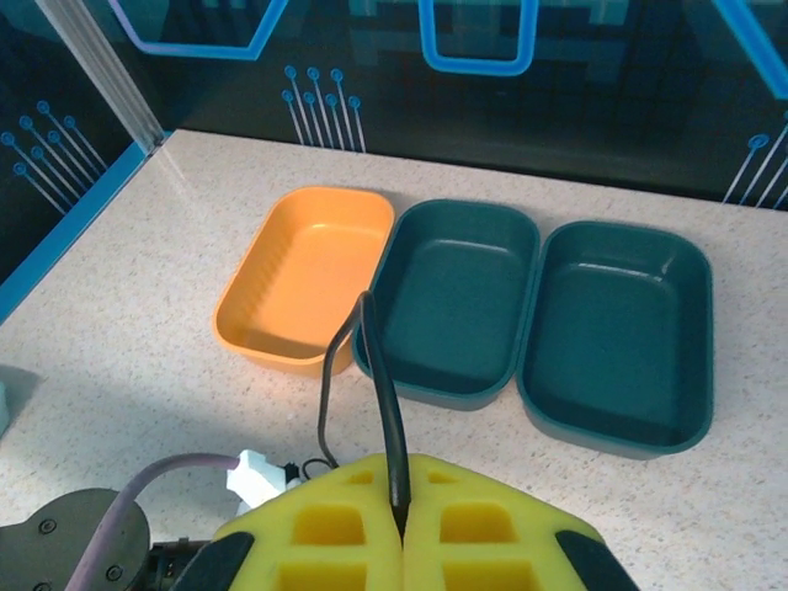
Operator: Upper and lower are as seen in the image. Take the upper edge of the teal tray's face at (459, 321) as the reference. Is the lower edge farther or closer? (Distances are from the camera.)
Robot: closer
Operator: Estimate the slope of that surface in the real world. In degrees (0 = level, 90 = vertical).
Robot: 0°
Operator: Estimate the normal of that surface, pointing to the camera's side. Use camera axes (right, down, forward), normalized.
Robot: [-0.14, -0.56, -0.82]
